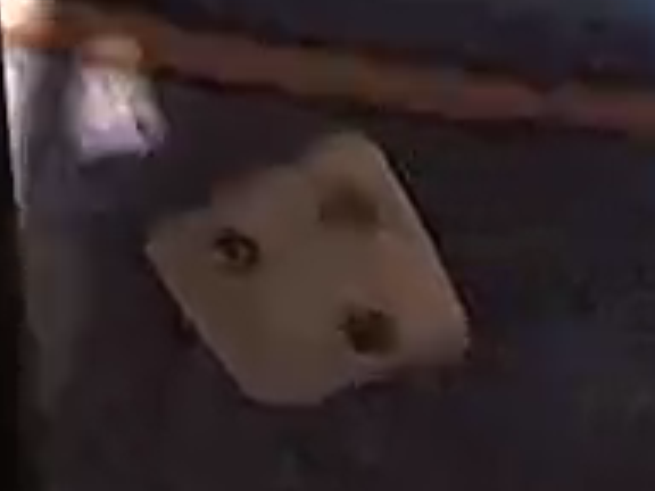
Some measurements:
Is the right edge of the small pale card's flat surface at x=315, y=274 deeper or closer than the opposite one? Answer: closer
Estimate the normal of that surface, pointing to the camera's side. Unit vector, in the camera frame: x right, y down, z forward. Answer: (-0.18, 0.16, -0.97)
